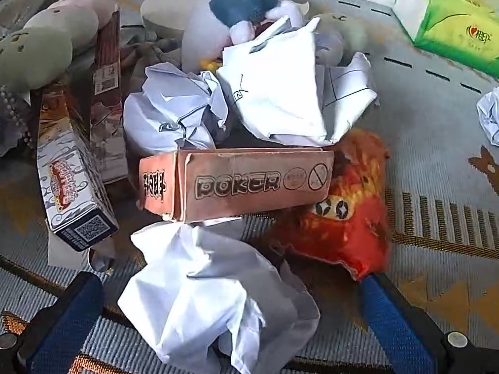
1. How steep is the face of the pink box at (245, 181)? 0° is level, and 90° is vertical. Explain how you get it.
Normal (right, down, forward): (0.57, 0.14, -0.81)
Up: (0.05, -0.57, -0.82)
Result: 52°
